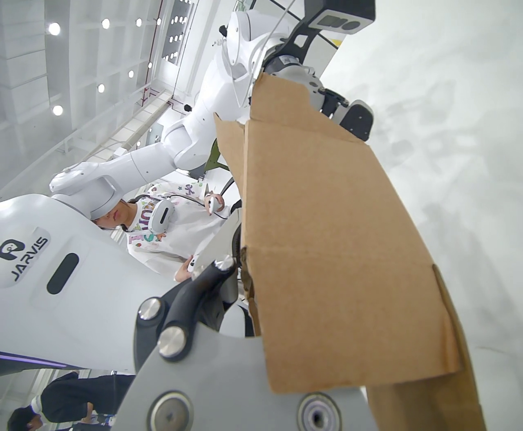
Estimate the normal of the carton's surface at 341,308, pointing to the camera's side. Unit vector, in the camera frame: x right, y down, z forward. x=0.07, y=-0.37, z=-0.92
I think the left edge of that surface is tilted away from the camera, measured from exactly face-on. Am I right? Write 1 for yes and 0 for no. 0
